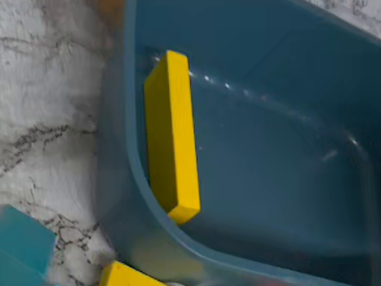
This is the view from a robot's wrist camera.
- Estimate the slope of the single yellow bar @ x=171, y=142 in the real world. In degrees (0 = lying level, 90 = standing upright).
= 3°.
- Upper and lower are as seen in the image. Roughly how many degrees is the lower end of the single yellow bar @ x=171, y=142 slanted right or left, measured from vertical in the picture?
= Right by 5°.
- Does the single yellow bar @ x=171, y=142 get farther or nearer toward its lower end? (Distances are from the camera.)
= Nearer.
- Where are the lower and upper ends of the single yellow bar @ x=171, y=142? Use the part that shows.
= x=178, y=224 and x=163, y=53
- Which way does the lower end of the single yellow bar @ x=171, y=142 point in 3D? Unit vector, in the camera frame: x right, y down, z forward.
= x=0.11, y=0.83, z=-0.55
